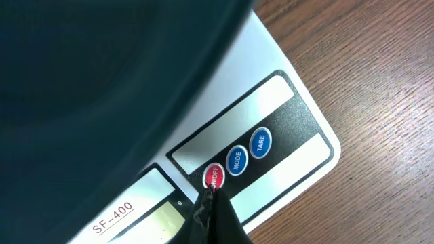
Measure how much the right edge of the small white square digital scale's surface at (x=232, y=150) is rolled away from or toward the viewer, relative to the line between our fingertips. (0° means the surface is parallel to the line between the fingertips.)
6° away from the viewer
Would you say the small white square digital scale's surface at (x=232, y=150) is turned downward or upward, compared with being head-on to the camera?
downward
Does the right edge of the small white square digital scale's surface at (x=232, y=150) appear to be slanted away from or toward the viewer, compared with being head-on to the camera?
away from the viewer
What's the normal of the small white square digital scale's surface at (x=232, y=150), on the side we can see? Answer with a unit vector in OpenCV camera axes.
x=0.11, y=0.15, z=-0.98
